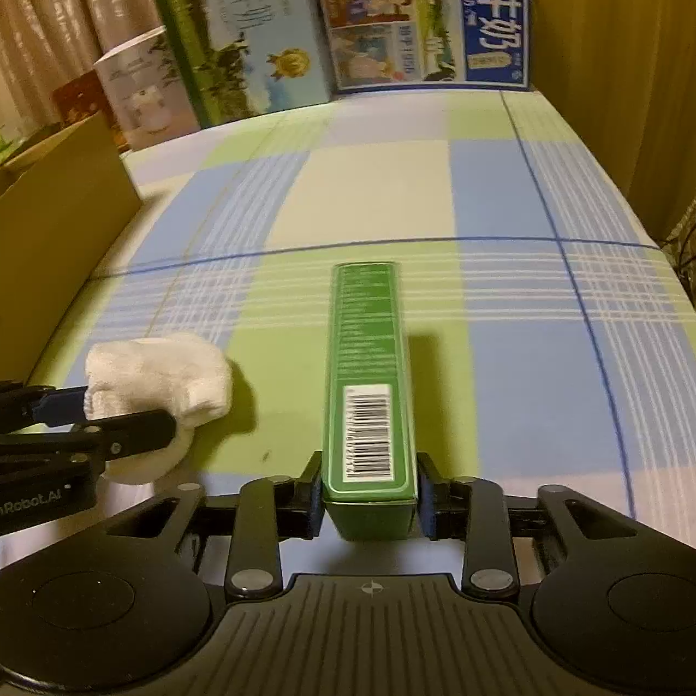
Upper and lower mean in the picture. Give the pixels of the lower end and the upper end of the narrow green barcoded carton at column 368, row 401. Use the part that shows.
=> column 367, row 540 and column 370, row 262
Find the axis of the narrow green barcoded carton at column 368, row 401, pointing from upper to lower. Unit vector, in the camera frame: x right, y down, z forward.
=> [-0.04, 0.78, -0.62]
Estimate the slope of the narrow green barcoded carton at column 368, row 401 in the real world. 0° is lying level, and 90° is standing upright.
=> 2°.
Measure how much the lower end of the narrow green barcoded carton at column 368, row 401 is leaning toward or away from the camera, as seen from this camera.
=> Toward by 35°.
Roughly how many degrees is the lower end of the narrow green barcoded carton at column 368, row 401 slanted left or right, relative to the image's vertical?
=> Left by 1°.
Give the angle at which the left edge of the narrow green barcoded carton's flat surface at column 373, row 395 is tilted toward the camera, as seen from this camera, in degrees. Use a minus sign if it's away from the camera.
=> -4
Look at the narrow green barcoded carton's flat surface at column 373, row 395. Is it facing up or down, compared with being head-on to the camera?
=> Up.
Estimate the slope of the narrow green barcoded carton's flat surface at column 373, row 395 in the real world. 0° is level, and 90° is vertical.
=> 5°.
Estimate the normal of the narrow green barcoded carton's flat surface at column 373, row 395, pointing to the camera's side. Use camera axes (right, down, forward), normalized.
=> [-0.10, -0.63, -0.77]
